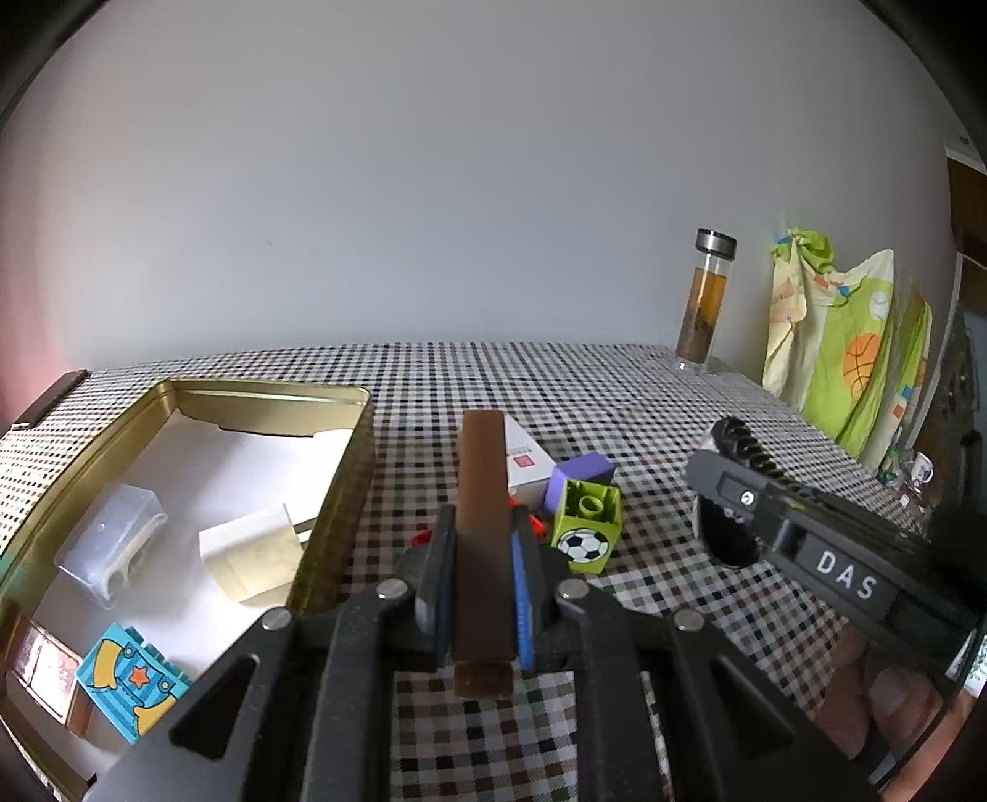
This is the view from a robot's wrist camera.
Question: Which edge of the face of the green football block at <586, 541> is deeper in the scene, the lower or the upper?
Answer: Lower.

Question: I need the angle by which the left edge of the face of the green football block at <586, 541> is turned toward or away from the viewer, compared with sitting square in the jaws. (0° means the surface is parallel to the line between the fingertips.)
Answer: Away by 14 degrees.

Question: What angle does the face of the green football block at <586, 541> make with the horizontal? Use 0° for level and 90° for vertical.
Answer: 87 degrees.

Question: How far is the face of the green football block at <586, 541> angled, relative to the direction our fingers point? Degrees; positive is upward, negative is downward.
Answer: -12

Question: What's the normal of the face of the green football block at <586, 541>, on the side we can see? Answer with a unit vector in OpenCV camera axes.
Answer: x=-0.21, y=0.39, z=-0.90

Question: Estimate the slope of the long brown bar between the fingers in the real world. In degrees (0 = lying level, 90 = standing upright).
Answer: 14 degrees.

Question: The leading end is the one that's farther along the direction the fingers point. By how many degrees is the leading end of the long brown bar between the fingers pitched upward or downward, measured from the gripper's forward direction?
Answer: Up by 30 degrees.

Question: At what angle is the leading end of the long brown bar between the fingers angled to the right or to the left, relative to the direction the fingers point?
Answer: 0 degrees.

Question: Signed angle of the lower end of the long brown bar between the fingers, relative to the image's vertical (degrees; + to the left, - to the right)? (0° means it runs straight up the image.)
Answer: 0

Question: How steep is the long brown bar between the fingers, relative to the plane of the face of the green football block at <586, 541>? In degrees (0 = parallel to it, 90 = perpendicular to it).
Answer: 67 degrees.

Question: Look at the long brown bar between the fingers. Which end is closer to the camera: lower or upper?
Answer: Lower.

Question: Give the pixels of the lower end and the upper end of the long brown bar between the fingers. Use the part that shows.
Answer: <483, 698> and <482, 410>

